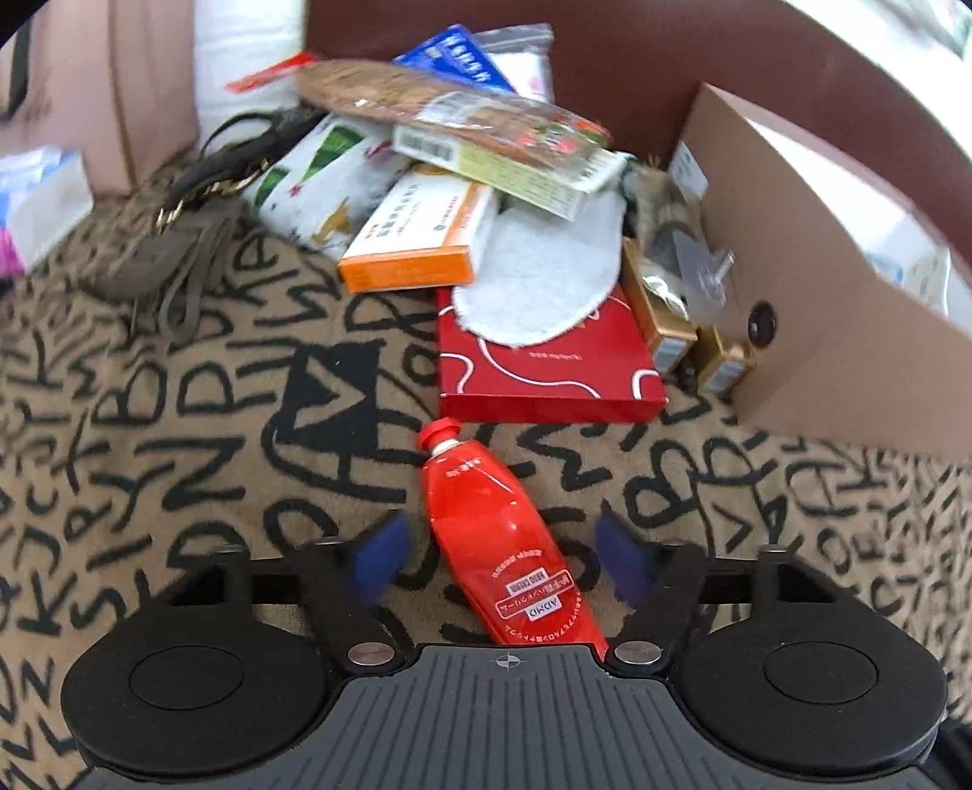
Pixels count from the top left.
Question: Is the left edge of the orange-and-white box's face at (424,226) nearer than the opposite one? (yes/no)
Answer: No.

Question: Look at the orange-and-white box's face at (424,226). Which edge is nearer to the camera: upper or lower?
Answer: Lower.

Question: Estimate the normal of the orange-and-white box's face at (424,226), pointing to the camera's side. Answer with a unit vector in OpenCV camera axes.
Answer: (-0.18, -0.60, -0.78)

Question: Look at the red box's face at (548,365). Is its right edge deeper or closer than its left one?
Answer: Deeper.

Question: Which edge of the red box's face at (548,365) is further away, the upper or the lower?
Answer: Upper.

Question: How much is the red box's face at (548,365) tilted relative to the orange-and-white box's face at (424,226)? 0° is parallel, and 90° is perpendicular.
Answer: 19 degrees.

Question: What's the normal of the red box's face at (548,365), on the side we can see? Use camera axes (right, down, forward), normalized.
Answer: (0.15, -0.59, -0.79)

